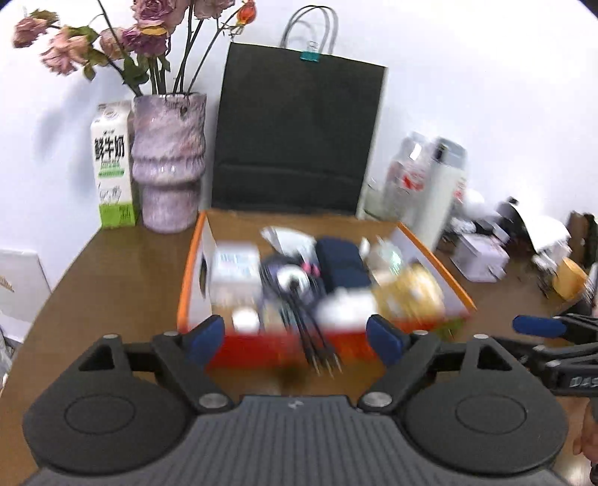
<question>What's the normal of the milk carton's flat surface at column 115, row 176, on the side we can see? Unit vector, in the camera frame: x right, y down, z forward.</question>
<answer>[0.34, 0.51, -0.79]</answer>
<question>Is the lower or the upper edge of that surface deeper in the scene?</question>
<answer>lower</answer>
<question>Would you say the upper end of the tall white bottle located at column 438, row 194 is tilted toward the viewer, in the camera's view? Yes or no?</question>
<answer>yes</answer>
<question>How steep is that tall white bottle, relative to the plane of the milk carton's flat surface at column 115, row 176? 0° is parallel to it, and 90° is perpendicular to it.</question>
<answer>1°</answer>
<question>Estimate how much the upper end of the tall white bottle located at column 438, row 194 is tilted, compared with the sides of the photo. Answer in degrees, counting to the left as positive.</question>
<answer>-18</answer>
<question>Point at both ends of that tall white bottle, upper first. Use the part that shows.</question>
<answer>column 453, row 141 and column 420, row 246</answer>
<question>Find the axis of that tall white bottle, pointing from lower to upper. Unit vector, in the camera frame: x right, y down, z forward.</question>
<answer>[0.13, -0.85, -0.51]</answer>
